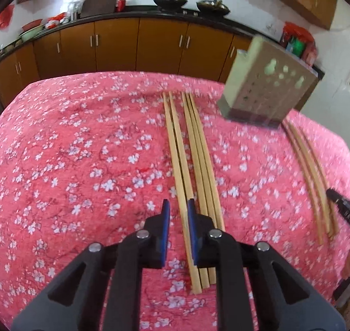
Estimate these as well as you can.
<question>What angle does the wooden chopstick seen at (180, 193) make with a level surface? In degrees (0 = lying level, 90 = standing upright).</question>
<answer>0 deg.</answer>
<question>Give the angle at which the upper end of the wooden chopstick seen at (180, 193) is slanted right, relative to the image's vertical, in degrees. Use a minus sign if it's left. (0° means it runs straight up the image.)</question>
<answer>-9</answer>
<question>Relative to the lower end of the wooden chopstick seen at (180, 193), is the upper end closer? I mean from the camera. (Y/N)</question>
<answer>N</answer>
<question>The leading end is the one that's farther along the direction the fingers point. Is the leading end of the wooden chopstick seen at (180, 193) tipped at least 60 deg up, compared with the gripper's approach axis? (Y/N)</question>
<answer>N</answer>
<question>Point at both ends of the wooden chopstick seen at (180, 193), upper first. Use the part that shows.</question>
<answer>(164, 92) and (196, 294)</answer>
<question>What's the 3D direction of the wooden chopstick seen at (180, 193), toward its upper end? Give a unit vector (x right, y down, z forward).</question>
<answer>[-0.13, -0.83, 0.54]</answer>
